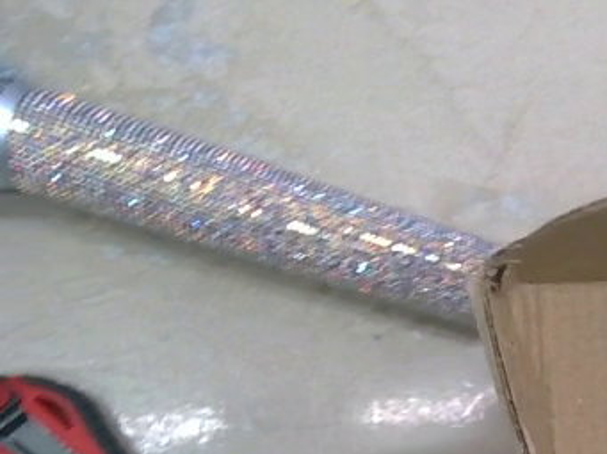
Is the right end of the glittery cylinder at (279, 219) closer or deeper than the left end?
closer
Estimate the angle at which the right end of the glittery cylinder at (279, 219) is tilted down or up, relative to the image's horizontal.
18 degrees down
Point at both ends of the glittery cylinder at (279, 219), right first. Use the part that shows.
(483, 285) and (8, 130)
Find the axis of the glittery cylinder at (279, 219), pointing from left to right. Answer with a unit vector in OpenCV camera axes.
x=0.95, y=0.28, z=-0.13
